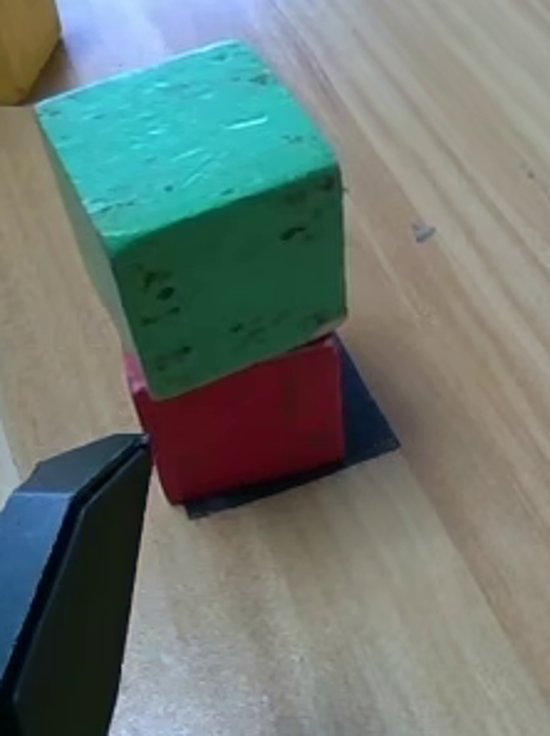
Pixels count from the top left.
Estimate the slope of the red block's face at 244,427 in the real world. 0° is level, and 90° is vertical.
89 deg
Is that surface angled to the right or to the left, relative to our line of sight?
Right
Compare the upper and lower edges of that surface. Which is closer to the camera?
Upper
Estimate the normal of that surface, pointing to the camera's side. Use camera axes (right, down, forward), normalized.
(0.24, 0.71, -0.66)
